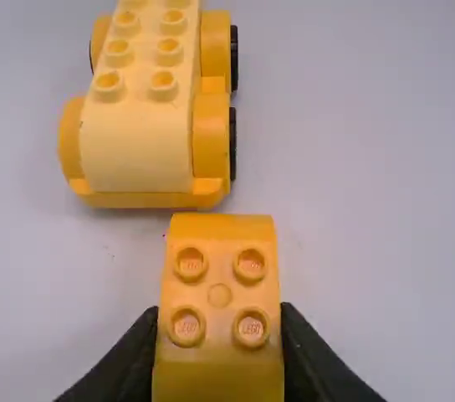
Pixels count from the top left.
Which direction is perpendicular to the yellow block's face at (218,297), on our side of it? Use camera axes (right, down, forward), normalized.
x=-0.02, y=-0.45, z=-0.89
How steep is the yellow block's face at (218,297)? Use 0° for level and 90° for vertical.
3 degrees
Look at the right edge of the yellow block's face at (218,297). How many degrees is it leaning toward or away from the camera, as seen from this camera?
toward the camera by 2 degrees
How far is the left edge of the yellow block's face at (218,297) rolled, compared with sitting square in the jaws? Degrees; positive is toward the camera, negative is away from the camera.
-2
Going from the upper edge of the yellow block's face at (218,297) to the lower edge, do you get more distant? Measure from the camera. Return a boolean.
false
